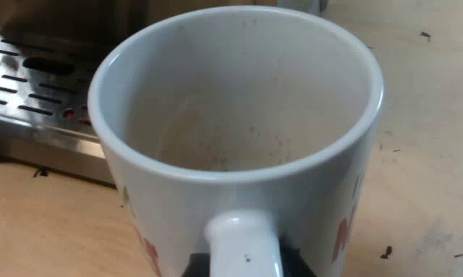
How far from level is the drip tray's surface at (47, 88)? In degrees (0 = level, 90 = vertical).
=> 0°
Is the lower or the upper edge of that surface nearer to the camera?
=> the lower edge
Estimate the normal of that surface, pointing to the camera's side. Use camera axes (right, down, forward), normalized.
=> (-0.06, -0.69, -0.72)
